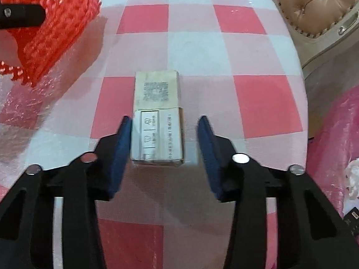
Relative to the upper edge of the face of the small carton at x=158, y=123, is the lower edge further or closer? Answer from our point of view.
Closer
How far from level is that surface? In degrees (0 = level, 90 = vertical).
2 degrees
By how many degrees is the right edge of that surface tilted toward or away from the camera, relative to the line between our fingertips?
4 degrees toward the camera
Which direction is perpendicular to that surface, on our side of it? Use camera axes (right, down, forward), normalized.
(0.00, -0.34, -0.94)
